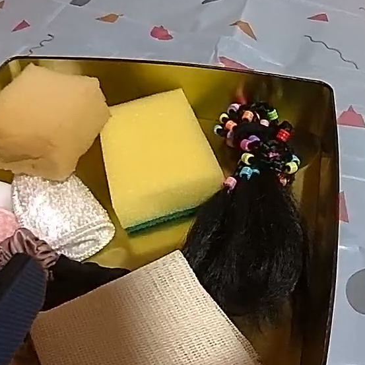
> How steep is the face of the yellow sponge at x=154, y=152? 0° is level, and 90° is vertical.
3 degrees.
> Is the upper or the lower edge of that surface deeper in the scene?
The upper edge.
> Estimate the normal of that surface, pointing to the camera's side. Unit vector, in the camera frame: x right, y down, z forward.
x=-0.13, y=-0.64, z=-0.76
